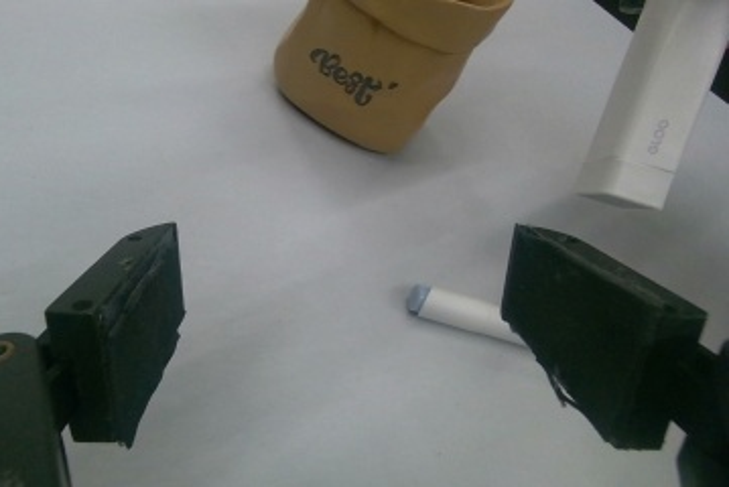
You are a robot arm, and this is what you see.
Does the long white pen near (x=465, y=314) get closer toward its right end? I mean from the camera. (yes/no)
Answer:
No
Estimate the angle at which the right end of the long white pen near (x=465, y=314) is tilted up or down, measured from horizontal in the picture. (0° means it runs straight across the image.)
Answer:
Down by 20°
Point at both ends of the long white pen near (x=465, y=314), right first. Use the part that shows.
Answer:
(x=528, y=336) and (x=409, y=294)
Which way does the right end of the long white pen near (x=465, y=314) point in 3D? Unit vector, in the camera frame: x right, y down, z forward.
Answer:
(0.89, 0.33, 0.31)
